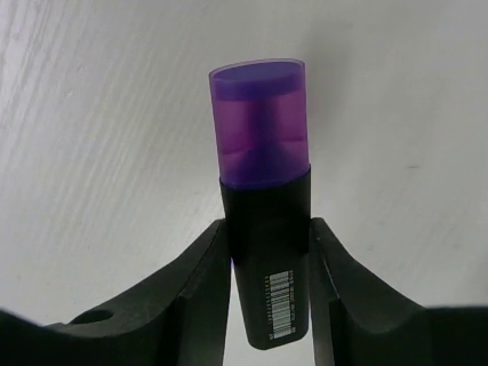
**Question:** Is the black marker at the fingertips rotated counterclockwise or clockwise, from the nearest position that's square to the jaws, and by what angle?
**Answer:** Counterclockwise by 2°.

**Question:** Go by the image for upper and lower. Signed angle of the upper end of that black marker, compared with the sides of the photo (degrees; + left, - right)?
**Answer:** 4

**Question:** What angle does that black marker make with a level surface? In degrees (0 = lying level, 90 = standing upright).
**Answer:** 8°.

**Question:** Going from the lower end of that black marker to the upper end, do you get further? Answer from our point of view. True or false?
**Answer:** False.

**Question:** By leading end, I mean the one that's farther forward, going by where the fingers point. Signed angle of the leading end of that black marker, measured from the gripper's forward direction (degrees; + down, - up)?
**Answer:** -68

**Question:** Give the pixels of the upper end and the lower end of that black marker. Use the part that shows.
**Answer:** [259, 60] and [279, 348]

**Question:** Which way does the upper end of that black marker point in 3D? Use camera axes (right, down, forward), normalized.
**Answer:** (-0.08, -0.87, -0.49)

